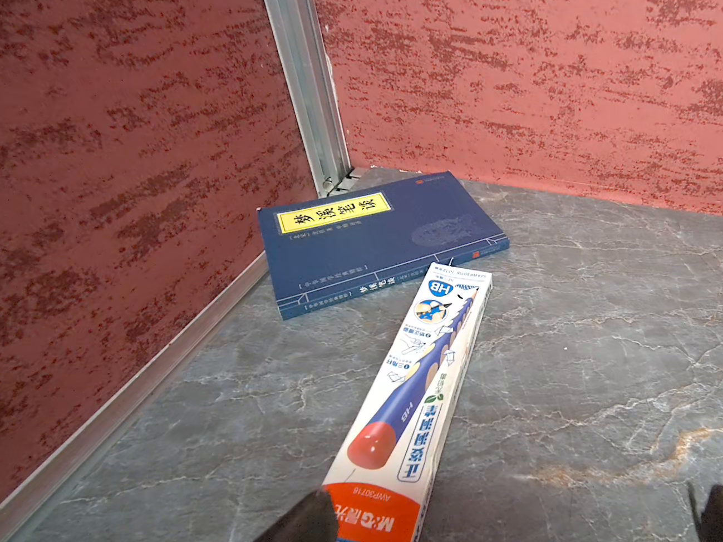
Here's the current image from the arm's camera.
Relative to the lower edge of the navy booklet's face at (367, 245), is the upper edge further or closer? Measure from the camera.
further
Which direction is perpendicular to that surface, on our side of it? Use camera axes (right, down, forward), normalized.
[-0.17, -0.76, -0.63]
